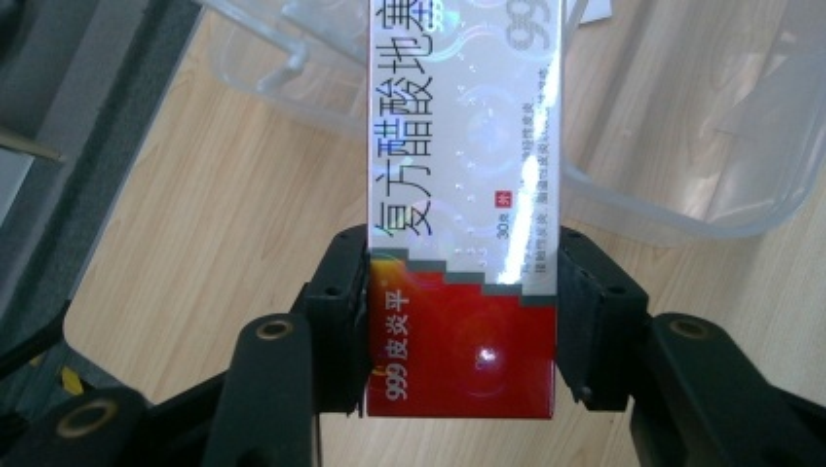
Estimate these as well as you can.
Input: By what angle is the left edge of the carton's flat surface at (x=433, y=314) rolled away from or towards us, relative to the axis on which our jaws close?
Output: 0 degrees
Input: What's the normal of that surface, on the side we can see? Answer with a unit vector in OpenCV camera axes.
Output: (-0.01, 0.02, -1.00)
